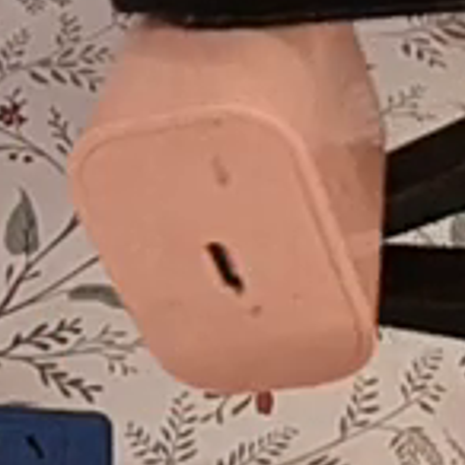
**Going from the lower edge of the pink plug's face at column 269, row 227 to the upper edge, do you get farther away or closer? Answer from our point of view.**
closer

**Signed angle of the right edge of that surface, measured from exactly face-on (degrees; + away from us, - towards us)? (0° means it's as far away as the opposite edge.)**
-10

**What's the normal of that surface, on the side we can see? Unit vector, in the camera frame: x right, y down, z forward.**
x=-0.16, y=0.63, z=-0.76

